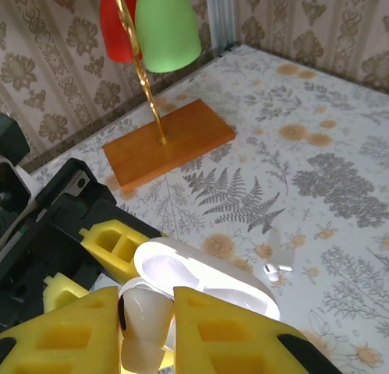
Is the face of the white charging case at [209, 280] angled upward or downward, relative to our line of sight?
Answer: Down
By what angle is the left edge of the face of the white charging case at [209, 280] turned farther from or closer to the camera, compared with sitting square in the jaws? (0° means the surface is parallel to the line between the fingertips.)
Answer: 26° farther
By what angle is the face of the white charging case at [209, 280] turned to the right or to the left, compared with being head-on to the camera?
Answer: 19° left
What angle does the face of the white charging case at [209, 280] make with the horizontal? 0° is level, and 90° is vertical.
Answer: 58°
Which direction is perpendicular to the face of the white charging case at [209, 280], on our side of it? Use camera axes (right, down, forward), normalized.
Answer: [-0.29, 0.33, -0.90]
